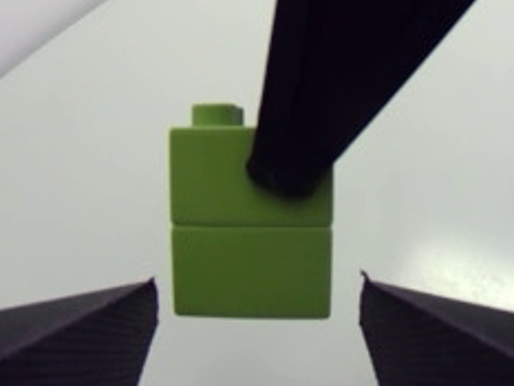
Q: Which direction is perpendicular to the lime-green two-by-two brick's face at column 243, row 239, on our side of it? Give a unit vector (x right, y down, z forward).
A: (-0.03, 0.05, -1.00)
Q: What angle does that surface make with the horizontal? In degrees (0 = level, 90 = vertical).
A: 47 degrees
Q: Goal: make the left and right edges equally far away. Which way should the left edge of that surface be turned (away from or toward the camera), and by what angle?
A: Turn it 3 degrees toward the camera
